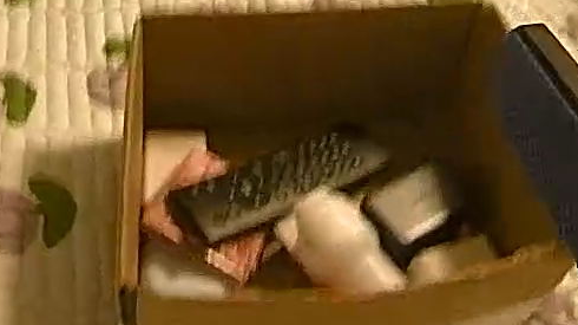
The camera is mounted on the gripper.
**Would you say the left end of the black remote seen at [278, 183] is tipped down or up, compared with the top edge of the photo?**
down

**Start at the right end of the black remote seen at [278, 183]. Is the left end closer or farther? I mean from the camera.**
closer

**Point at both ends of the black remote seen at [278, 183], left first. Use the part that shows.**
[175, 225] and [379, 135]

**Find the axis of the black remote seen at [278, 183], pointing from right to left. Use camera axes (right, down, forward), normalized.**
(-0.73, 0.32, -0.60)

